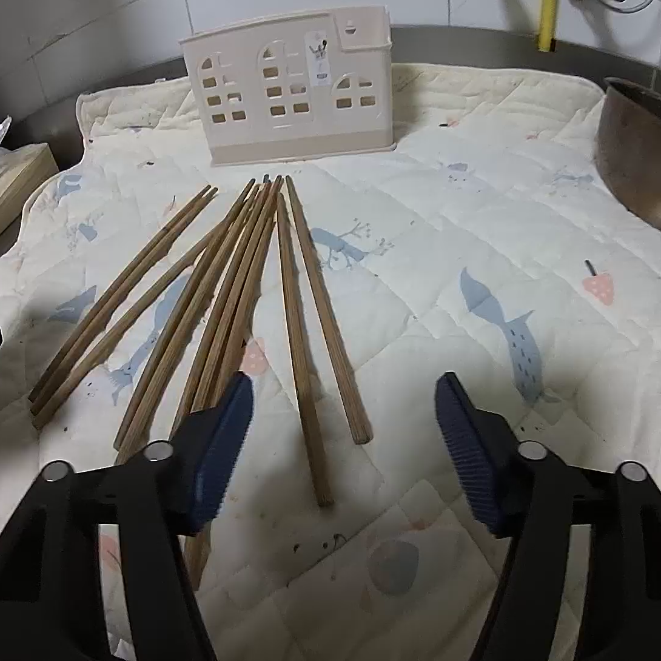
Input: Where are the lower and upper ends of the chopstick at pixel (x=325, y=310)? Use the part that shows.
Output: (x=364, y=443) and (x=287, y=176)
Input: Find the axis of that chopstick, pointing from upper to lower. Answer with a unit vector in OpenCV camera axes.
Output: x=0.22, y=0.76, z=-0.61
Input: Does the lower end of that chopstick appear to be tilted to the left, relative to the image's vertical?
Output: nope
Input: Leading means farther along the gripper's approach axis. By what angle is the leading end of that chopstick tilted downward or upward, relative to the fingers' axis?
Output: 30 degrees upward
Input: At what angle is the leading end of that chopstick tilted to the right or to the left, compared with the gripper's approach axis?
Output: 16 degrees to the left
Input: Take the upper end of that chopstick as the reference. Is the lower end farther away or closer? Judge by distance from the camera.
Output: closer
